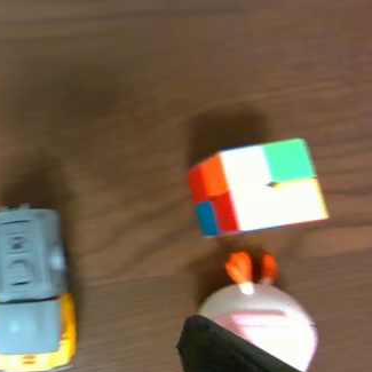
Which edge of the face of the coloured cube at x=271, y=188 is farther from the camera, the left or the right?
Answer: Right
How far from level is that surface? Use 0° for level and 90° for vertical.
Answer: 1°
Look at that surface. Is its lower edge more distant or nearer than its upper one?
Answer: Nearer
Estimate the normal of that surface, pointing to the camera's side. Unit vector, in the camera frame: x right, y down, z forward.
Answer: (0.36, -0.20, -0.91)
